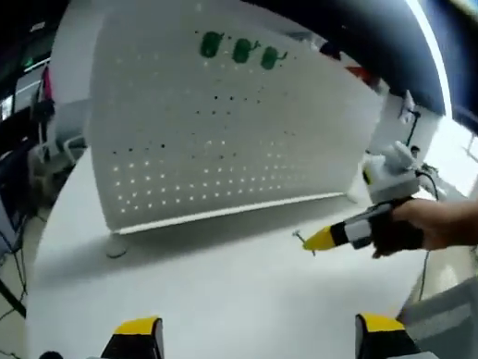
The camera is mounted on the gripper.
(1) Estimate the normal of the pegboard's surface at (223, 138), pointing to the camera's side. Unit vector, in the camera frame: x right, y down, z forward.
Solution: x=0.45, y=0.45, z=-0.77
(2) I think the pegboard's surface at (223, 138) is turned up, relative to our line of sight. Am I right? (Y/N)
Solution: N
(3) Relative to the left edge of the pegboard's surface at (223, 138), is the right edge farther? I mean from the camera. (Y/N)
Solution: Y
